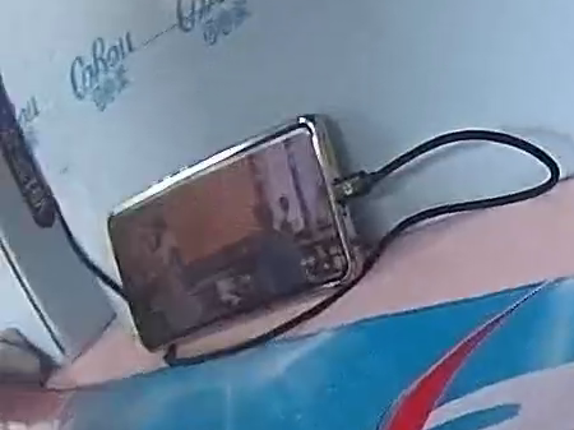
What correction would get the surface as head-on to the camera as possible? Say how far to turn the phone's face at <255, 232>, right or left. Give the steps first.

Normal (right, down, forward): (-0.60, 0.17, -0.78)
Result: Turn it right by 40 degrees

